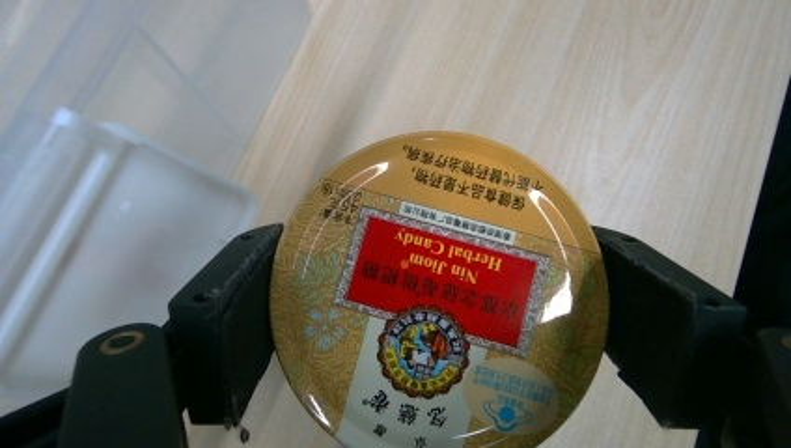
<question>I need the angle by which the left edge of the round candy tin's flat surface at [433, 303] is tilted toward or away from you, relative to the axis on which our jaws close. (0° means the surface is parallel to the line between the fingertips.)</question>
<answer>1 degree away from me</answer>
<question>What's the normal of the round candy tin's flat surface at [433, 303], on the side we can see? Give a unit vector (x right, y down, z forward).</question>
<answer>(-0.02, -0.07, -1.00)</answer>
